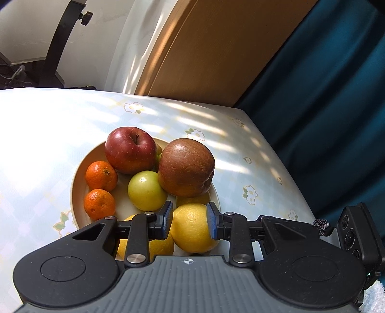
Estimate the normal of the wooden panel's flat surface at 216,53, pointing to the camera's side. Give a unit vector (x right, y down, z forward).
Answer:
(0.39, 0.80, -0.45)
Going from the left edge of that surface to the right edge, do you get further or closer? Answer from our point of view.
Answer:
further
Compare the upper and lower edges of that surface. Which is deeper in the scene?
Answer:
lower
